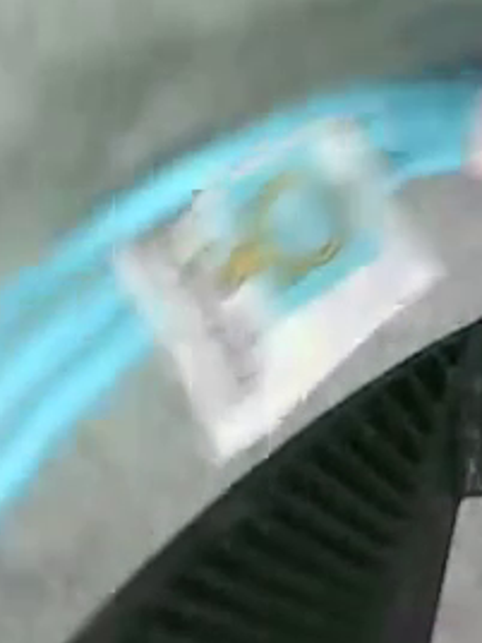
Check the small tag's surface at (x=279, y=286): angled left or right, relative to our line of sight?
left

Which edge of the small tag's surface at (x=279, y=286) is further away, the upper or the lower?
lower

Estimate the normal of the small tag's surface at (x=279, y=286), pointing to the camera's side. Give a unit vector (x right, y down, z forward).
[-0.23, 0.63, -0.74]

